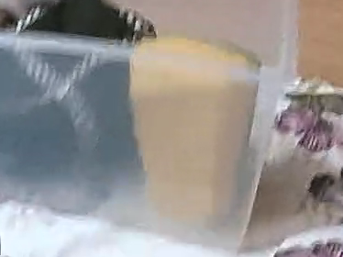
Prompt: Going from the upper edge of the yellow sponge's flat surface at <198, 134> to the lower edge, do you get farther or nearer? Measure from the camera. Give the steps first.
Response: Normal (right, down, forward): [-0.22, 0.51, -0.83]
Result: Farther.

